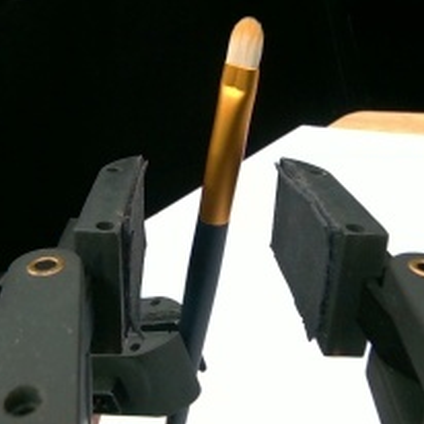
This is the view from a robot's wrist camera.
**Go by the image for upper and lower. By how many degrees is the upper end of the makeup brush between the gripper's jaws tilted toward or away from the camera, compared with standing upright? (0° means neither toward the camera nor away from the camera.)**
8° toward the camera.

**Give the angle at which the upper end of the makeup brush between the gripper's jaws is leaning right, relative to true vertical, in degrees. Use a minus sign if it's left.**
27

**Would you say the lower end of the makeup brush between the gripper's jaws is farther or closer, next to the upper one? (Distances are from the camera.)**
Farther.

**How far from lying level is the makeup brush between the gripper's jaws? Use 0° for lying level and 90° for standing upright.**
62°.

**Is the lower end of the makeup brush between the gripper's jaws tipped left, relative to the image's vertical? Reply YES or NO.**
YES

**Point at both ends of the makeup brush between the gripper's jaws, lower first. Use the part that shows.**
(185, 364) and (254, 18)

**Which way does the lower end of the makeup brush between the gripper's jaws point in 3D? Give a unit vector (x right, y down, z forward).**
[-0.17, 0.85, 0.50]

